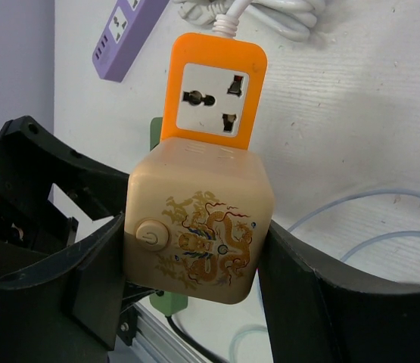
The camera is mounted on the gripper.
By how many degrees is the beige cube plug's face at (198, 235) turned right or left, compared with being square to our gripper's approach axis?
5° left
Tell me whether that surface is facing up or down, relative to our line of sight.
Down
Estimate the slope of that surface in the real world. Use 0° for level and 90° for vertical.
41°
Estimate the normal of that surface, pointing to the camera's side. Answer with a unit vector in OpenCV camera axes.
[-0.03, 0.32, -0.95]
